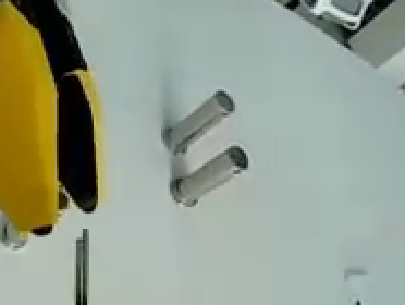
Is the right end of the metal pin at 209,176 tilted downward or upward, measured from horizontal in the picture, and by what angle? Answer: up by 32°
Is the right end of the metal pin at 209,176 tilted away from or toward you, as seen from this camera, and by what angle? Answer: toward by 37°
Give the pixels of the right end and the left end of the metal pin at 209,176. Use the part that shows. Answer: 245,154 and 173,198
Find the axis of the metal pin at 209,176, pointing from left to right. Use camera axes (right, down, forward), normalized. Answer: [0.67, -0.45, -0.59]
